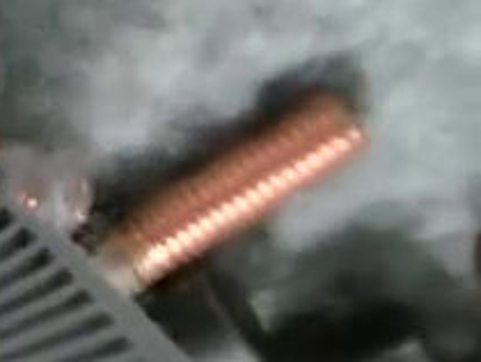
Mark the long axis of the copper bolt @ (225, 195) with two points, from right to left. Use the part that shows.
(354, 114) and (105, 271)
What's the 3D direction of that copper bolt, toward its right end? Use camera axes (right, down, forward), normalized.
x=0.81, y=-0.58, z=-0.08
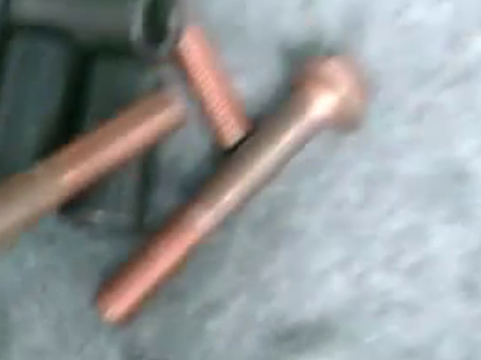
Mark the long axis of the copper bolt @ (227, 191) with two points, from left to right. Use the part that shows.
(101, 315) and (355, 64)
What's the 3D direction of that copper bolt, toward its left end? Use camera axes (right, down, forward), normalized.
x=-0.70, y=0.70, z=-0.13
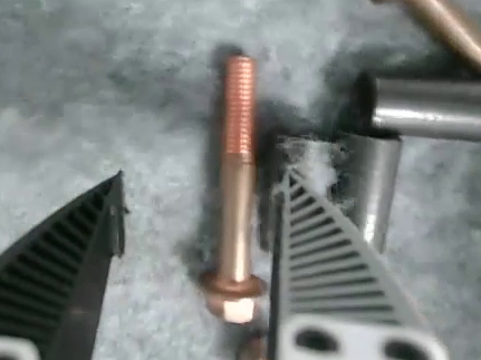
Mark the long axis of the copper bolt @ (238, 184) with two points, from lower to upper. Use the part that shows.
(232, 322) and (243, 56)
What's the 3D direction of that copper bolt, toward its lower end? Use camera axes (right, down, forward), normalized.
x=-0.05, y=0.98, z=0.20
